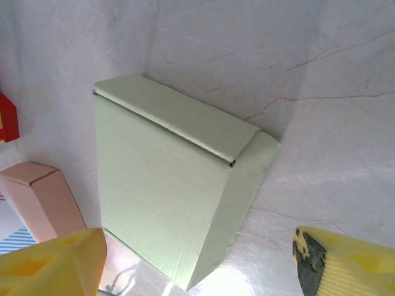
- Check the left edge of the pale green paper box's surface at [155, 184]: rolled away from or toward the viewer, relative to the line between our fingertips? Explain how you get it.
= Normal (right, down, forward): [-0.53, 0.41, -0.74]
Line between the fingertips: [1.00, -0.01, 0.00]
Result: away
